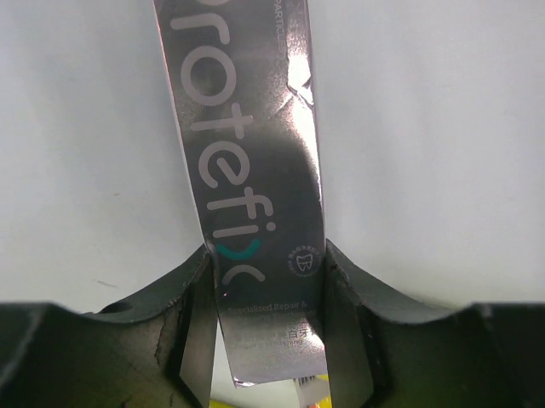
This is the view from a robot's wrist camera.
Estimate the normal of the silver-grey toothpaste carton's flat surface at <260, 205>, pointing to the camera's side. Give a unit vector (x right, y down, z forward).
(0.06, 0.28, -0.96)
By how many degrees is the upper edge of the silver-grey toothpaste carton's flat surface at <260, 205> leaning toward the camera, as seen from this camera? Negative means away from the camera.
16
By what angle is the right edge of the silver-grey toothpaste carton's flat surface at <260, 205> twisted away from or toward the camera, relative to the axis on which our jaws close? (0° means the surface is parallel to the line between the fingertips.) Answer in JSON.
{"direction": "away", "degrees": 4}
